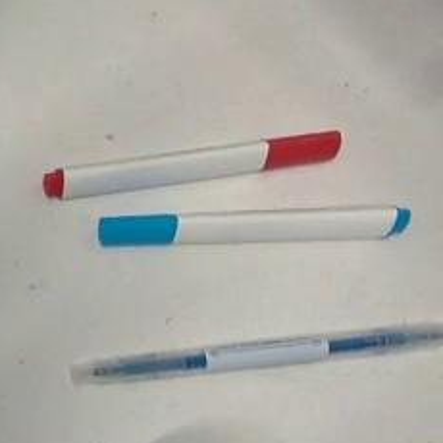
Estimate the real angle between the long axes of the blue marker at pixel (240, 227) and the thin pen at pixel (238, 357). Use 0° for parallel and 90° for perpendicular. 6°
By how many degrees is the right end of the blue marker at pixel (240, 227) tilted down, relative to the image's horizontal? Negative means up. -2
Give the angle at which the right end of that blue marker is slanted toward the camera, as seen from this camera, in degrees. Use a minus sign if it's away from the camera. -24
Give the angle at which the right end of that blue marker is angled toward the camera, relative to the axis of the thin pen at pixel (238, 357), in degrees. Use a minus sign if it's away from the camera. -1
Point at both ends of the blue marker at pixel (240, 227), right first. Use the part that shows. (410, 222) and (97, 232)
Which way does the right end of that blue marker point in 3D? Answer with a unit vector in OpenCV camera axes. (0.93, 0.02, 0.37)
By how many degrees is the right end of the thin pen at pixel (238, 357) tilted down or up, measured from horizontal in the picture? up by 6°
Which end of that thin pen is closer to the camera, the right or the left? the left end
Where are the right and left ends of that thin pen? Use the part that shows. (442, 334) and (71, 375)
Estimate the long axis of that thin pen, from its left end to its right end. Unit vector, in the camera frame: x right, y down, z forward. (0.93, -0.08, 0.36)
